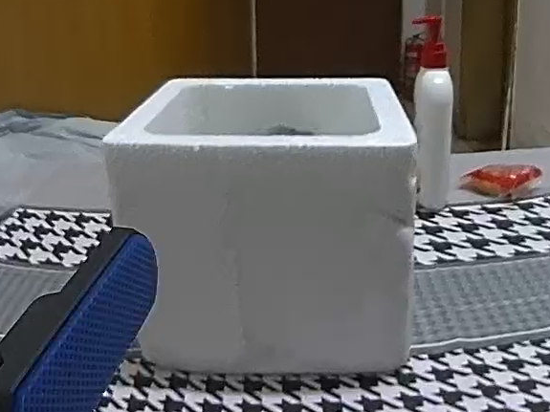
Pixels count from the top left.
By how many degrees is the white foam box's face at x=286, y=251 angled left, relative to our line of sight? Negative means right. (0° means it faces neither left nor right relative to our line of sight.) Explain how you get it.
Normal (right, down, forward): x=-0.06, y=0.41, z=-0.91
Result: 3
